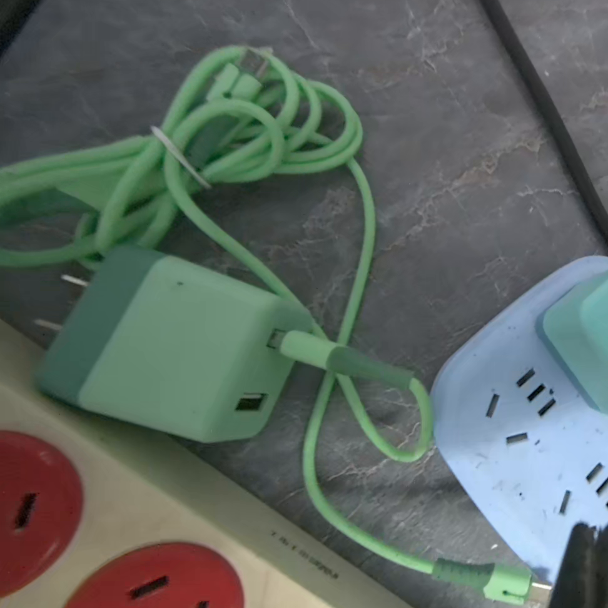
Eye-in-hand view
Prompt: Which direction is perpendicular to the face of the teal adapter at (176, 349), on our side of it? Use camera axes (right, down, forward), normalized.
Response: [-0.36, -0.16, -0.92]

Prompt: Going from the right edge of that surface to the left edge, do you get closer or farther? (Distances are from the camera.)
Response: Farther

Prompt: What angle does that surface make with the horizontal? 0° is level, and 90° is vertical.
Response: 10°

